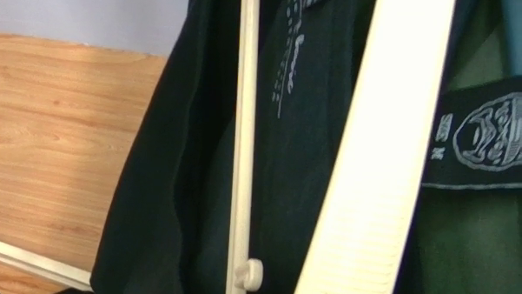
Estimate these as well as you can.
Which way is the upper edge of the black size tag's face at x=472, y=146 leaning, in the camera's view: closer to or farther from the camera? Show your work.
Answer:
Normal (right, down, forward): [-0.59, -0.41, -0.70]
Result: farther
